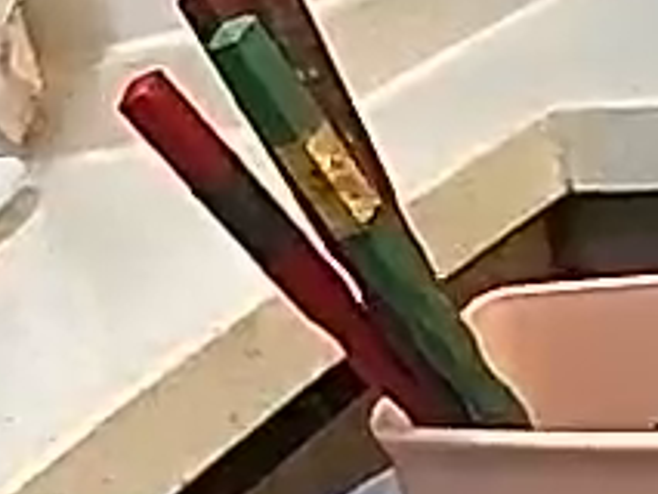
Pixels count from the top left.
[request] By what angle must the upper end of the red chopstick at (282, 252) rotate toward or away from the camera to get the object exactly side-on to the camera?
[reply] Turn it 23° away from the camera
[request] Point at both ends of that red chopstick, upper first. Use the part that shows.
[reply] (133, 79) and (436, 425)
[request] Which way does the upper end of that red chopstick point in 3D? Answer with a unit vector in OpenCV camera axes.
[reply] [-0.61, -0.69, -0.40]
